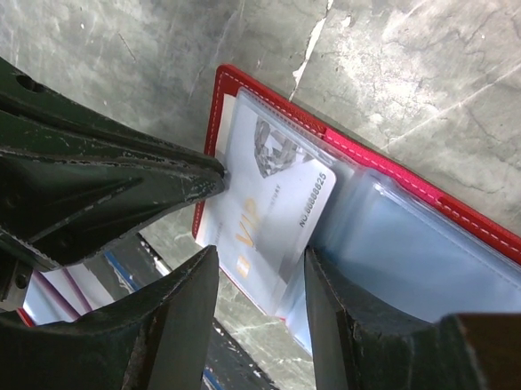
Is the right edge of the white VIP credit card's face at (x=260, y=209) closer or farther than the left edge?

closer

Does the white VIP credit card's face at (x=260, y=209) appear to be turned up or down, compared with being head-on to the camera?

down

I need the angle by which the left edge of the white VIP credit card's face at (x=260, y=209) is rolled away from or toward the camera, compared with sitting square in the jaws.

away by 42 deg

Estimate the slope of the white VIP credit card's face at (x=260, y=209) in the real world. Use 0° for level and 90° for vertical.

5 deg

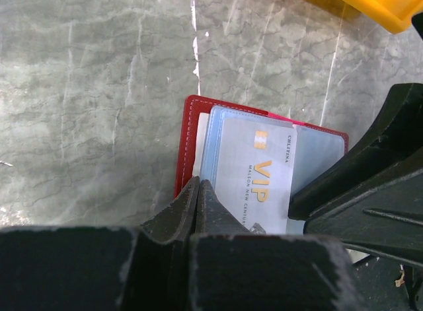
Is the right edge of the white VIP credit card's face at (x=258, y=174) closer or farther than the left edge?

farther

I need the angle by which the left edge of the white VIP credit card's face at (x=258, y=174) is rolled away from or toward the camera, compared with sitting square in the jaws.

toward by 22 deg

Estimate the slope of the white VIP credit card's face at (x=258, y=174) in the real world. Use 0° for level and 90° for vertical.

9 deg

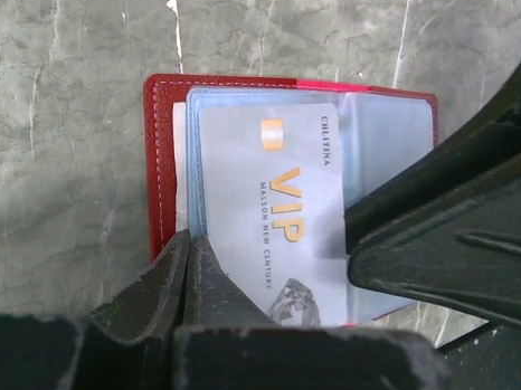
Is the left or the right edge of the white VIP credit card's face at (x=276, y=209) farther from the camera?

right

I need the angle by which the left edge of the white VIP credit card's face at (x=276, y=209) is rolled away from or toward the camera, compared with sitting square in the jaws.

toward by 16 deg

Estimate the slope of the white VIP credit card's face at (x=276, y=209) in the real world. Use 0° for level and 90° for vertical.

15 deg

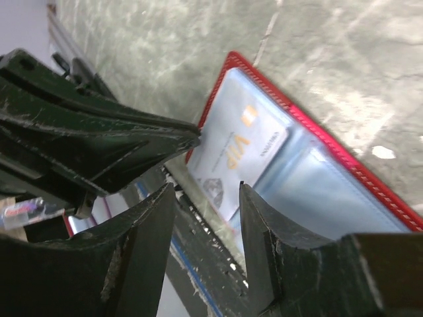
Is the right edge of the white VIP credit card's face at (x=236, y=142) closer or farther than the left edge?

closer

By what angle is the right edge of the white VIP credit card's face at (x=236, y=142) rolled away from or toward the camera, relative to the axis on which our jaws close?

toward by 51 deg

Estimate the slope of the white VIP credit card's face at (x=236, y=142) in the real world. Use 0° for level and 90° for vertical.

2 deg

